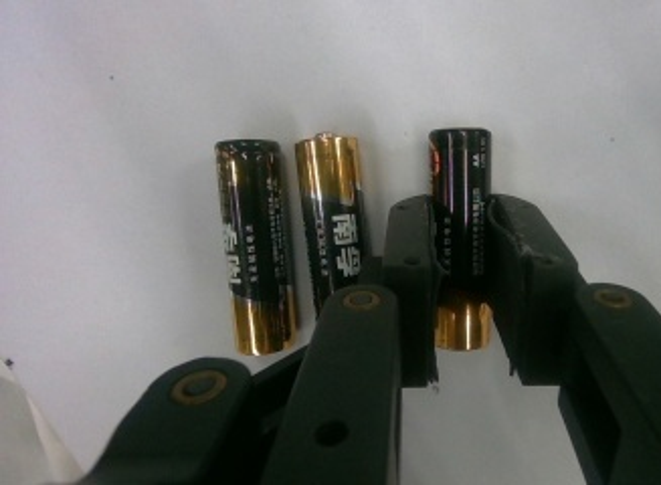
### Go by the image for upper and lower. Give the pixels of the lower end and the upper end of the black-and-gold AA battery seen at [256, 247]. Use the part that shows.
[268, 353] and [244, 140]

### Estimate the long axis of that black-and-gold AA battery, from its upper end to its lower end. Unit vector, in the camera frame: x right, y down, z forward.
x=0.08, y=0.99, z=0.13

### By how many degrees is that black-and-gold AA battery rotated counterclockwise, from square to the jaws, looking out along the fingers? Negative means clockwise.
4

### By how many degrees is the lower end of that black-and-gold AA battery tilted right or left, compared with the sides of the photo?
Right by 6 deg.

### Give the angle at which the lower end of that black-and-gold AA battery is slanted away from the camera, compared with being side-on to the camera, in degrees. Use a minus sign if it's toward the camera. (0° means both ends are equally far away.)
8

